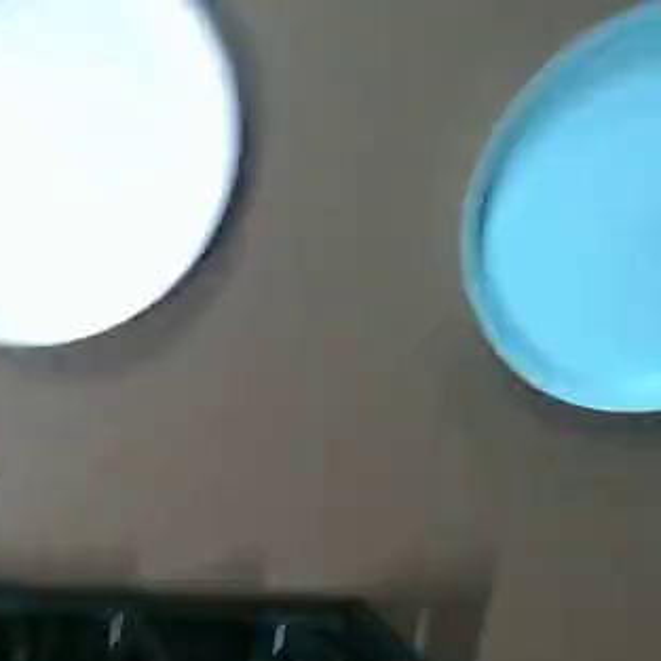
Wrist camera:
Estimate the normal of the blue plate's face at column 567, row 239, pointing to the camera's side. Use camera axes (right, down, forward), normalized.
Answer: [0.33, 0.08, -0.94]
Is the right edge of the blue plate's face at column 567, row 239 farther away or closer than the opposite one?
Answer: farther away
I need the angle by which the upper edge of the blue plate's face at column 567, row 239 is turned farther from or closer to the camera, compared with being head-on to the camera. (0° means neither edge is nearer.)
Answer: closer to the camera by 1°
